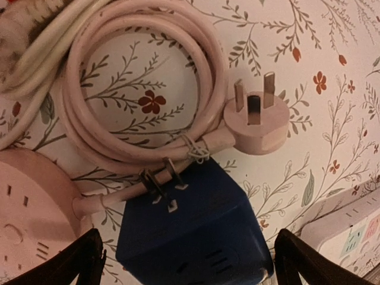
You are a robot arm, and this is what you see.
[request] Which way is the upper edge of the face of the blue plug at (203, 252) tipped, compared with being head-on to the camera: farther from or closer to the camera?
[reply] Closer
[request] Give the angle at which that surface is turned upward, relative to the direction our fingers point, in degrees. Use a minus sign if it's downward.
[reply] 14
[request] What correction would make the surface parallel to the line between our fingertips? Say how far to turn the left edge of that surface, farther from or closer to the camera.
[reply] Turn it 9 degrees farther from the camera
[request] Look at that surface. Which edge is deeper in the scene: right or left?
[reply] Right
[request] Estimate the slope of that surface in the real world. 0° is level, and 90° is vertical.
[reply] 2 degrees
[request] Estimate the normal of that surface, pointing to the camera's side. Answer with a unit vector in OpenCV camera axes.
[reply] [0.15, 0.20, -0.97]
